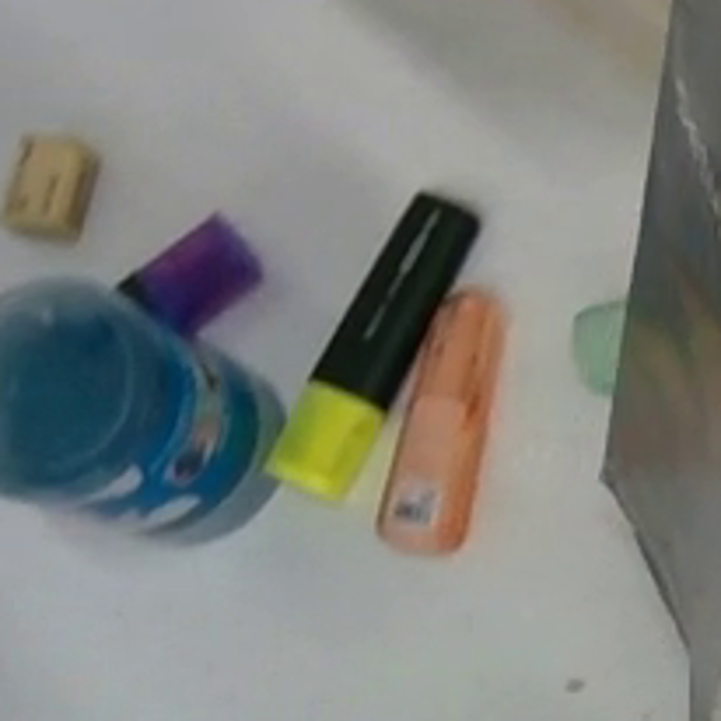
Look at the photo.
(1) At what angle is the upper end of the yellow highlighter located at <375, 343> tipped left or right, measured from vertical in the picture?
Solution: 29 degrees right
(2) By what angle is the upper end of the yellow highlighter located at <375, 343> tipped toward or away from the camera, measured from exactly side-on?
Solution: 7 degrees away from the camera
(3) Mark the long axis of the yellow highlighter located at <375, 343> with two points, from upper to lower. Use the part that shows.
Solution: <455, 200> and <295, 489>
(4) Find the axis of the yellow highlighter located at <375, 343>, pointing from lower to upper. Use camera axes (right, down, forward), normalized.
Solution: [0.47, -0.88, 0.11]
